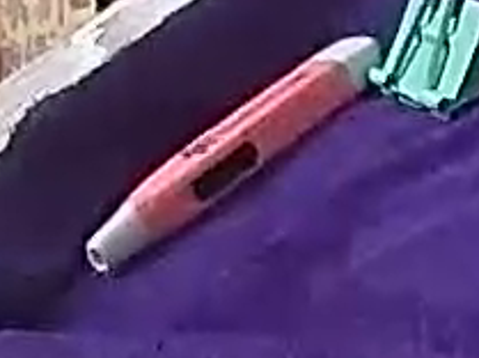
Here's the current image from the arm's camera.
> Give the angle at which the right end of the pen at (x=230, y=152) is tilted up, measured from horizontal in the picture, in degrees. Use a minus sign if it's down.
37
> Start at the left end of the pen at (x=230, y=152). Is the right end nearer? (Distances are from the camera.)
no
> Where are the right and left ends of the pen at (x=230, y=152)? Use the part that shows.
(x=377, y=47) and (x=90, y=265)
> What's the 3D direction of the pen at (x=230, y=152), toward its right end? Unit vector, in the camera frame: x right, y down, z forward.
(0.72, -0.52, 0.47)
